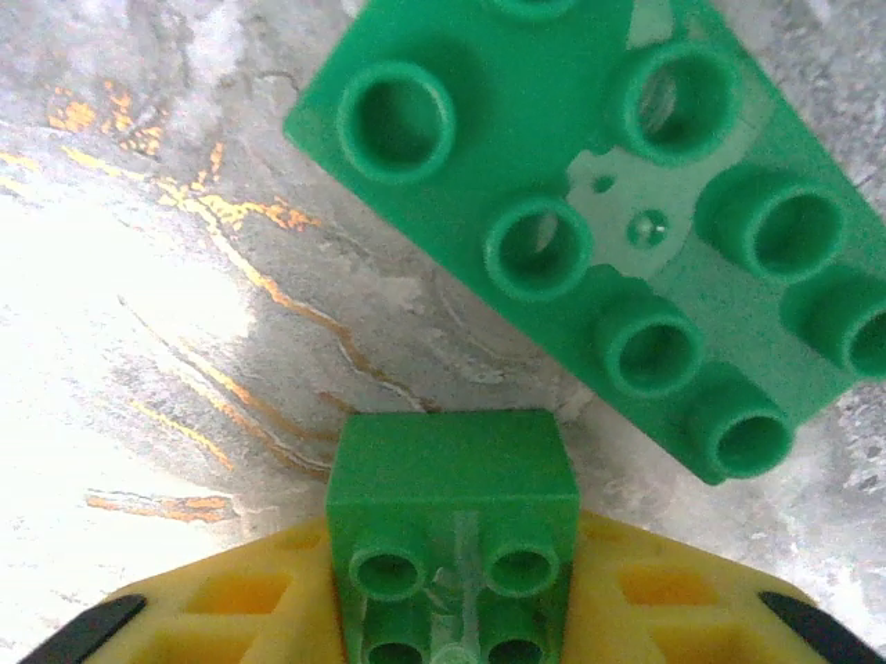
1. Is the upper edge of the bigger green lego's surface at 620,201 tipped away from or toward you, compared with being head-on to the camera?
Toward
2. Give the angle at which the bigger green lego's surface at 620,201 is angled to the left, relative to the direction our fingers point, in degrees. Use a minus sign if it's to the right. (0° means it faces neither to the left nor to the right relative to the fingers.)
-2
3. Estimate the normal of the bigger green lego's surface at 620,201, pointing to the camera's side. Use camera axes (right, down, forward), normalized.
[0.03, 0.42, -0.91]
